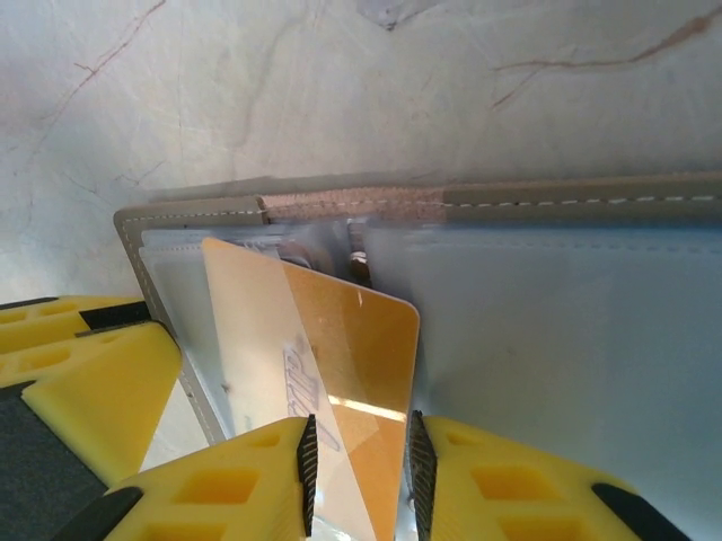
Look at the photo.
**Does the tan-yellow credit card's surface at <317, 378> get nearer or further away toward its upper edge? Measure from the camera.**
nearer

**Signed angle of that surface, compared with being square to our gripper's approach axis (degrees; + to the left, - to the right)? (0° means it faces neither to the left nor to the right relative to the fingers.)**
30

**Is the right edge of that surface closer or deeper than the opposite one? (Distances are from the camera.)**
closer

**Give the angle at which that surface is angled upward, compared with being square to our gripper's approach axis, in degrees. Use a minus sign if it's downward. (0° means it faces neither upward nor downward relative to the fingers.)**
-3

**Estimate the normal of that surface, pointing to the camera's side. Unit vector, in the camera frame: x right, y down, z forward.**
(-0.49, 0.43, -0.76)

